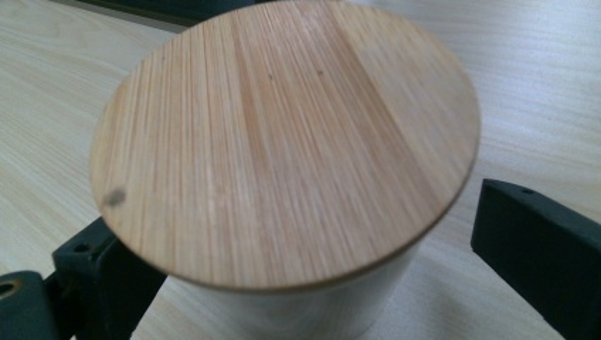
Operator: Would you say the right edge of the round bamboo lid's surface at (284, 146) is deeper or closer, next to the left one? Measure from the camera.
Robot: closer
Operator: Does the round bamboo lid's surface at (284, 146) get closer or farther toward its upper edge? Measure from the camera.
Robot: farther
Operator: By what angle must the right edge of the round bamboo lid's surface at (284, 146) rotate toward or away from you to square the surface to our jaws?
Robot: turn it 6 degrees away from me
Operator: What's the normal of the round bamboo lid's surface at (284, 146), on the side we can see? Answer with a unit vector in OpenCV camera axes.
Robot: x=-0.09, y=-0.54, z=-0.84
